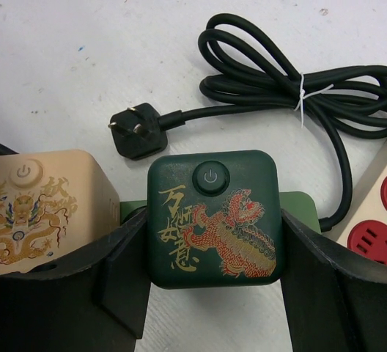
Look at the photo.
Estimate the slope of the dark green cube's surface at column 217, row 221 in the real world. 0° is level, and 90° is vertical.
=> 5 degrees.
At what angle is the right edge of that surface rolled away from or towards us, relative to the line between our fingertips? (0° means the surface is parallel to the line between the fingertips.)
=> Towards by 1 degree.
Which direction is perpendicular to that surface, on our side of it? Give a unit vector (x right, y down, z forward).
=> (-0.10, -0.23, -0.97)
